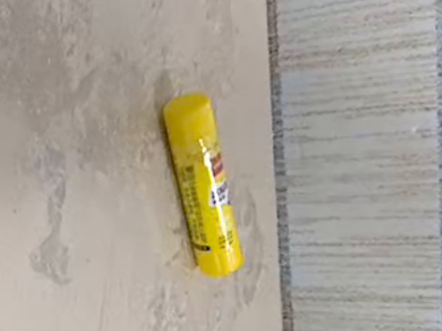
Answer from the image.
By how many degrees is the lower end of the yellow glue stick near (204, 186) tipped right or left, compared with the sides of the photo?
Right by 11 degrees.
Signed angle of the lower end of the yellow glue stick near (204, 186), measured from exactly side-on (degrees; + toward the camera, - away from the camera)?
-26
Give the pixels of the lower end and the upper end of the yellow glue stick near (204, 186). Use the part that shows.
(221, 277) and (186, 94)
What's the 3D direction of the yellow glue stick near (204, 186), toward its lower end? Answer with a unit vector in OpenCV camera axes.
[0.18, 0.89, 0.42]
